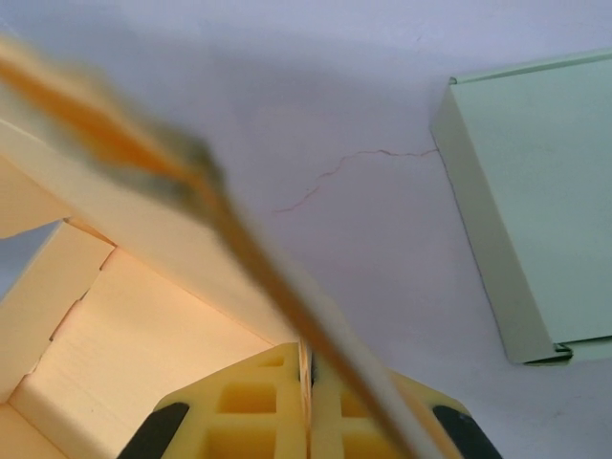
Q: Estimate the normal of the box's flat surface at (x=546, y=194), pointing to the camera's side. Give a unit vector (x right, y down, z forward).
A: (-0.11, -0.41, -0.91)
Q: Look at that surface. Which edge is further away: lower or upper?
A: Upper
